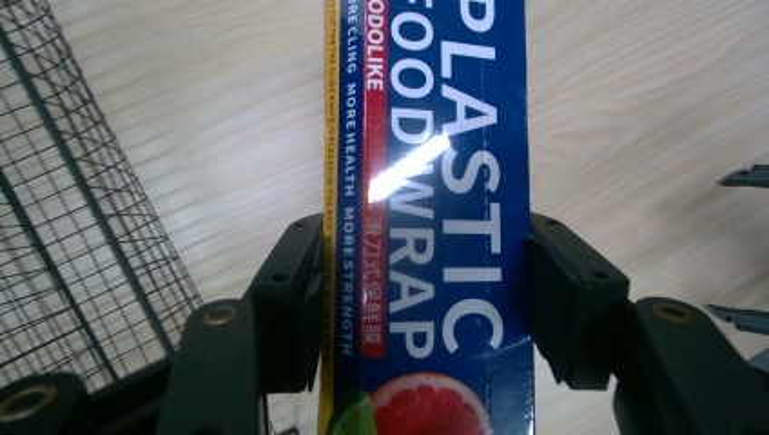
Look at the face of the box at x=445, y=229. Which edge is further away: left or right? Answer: right
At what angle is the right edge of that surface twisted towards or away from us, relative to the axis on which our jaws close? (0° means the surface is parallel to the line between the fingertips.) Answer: 13 deg away
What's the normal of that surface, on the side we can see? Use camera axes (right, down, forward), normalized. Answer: [0.22, -0.11, -0.97]
